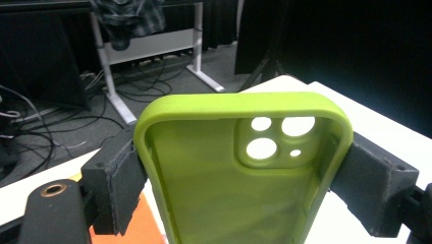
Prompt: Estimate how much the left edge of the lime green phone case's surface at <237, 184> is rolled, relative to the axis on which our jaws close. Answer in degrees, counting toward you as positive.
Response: 1

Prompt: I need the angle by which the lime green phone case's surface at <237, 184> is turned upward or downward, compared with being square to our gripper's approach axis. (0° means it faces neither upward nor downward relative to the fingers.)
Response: downward by 12 degrees

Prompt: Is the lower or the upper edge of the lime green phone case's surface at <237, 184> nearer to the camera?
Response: the upper edge

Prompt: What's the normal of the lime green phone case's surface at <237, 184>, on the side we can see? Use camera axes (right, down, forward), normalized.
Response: x=0.02, y=0.49, z=-0.87

